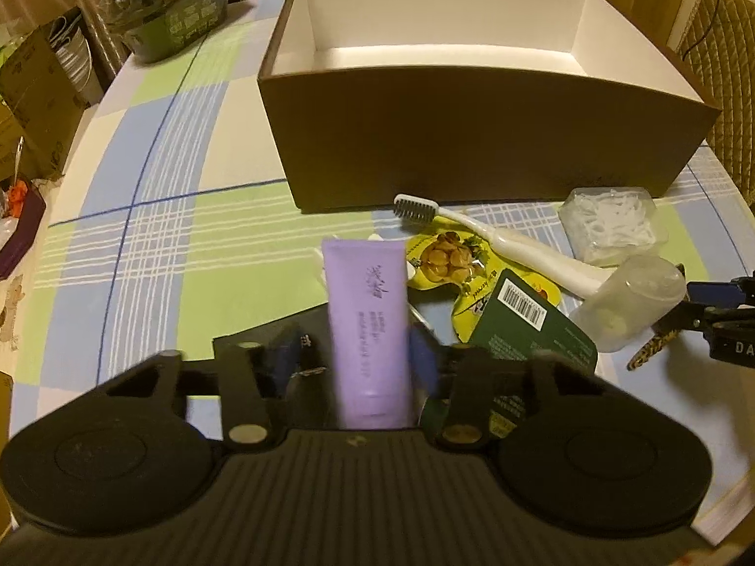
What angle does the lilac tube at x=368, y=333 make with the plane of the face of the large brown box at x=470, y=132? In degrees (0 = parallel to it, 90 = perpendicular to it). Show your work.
Ends: upper x=359, y=235; lower x=377, y=431
Axis, lower to upper (right, down, forward): (-0.10, -0.94, 0.32)
Other normal: (0.05, 0.91, -0.41)
Result: 83°

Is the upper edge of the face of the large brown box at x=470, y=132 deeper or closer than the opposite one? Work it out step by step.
Normal (right, down, forward): (0.05, 0.91, -0.41)
Result: closer

